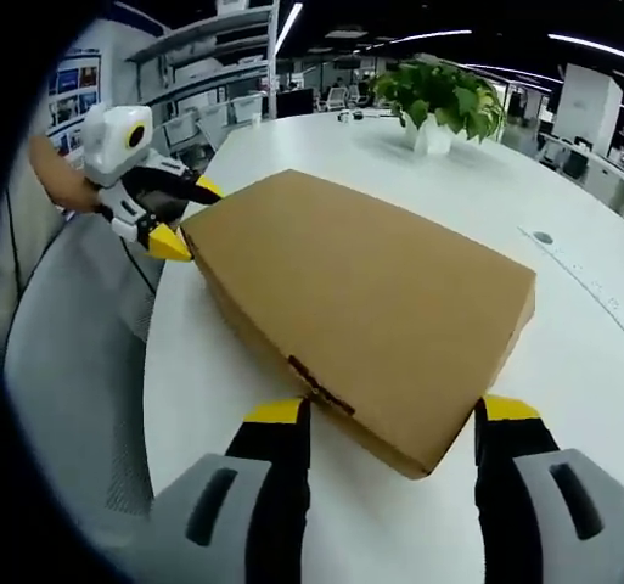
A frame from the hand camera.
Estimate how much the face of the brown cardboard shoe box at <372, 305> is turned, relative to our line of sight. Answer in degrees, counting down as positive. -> -40
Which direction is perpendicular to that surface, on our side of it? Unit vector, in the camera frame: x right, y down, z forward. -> x=-0.16, y=-0.68, z=-0.71
